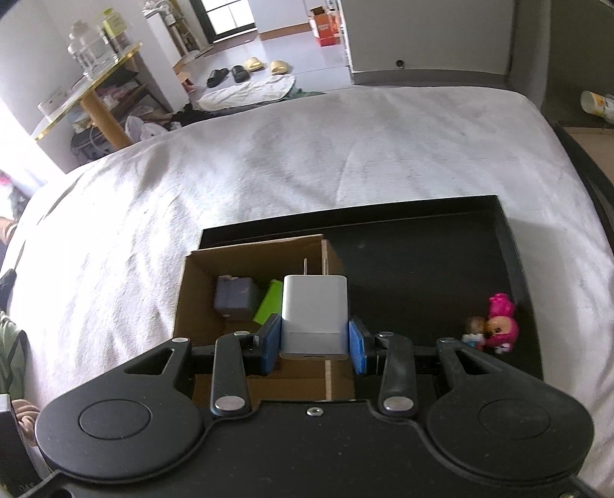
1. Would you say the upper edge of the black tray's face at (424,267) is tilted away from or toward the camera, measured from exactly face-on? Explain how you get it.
Normal (right, down, forward): (-0.23, -0.46, -0.86)
Result: away from the camera
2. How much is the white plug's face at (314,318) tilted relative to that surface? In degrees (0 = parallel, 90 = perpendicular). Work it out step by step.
Normal (right, down, forward): (-0.06, -0.47, -0.88)
Other normal: (-0.23, -0.46, -0.86)
Result: 10 degrees
